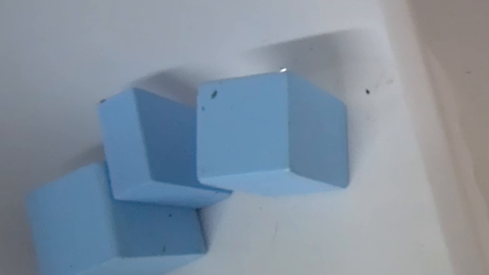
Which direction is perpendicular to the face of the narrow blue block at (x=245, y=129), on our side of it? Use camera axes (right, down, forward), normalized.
x=-0.67, y=-0.25, z=-0.70
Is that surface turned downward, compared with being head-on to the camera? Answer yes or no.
no
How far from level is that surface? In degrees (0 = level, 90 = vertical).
3 degrees
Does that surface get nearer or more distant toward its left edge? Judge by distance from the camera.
more distant
